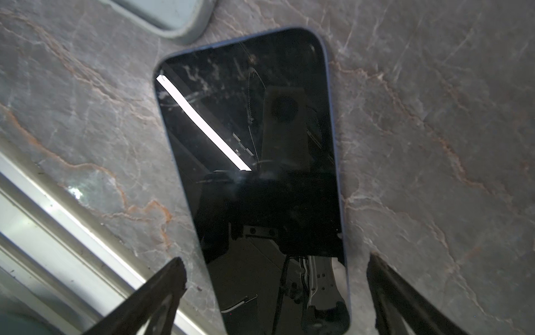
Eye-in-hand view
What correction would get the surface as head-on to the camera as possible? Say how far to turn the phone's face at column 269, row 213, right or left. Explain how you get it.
Normal (right, down, forward): (-0.06, 0.29, -0.96)
Result: Turn it right by 3°
